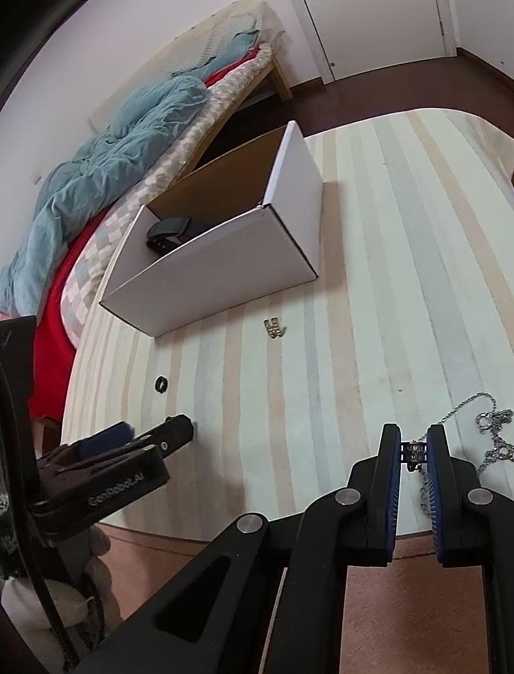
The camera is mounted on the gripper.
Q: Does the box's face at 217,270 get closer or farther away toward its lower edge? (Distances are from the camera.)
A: farther away
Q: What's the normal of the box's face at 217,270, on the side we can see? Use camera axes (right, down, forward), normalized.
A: (-0.05, 0.88, -0.48)
